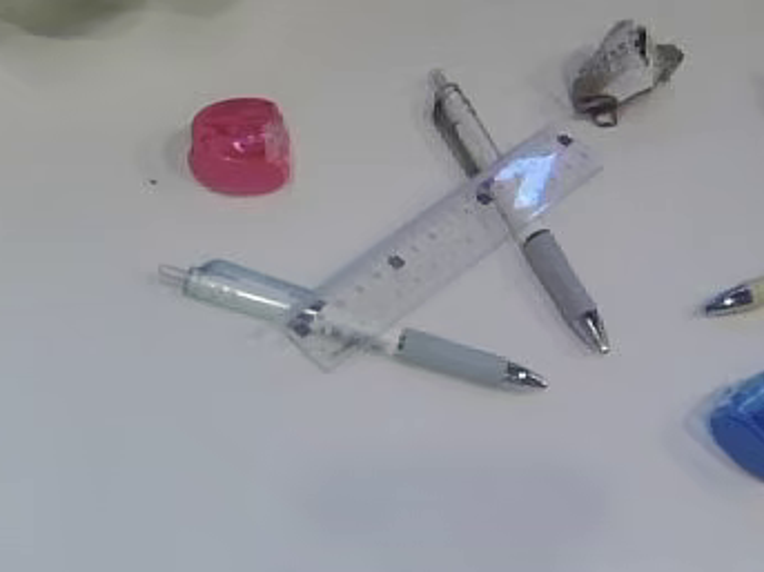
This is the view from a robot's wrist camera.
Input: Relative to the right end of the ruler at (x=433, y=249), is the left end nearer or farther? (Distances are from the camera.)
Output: Nearer.
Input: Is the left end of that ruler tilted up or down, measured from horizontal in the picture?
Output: Down.
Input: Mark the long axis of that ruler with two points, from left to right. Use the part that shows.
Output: (x=299, y=346) and (x=582, y=140)
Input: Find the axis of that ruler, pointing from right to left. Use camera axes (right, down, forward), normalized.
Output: (-0.67, 0.48, -0.56)
